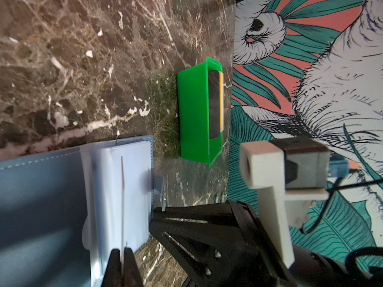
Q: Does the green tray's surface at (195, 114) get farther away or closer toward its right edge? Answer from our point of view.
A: Closer
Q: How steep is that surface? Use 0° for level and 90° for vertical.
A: 76 degrees
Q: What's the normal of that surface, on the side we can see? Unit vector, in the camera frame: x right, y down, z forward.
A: [-0.52, 0.20, -0.83]
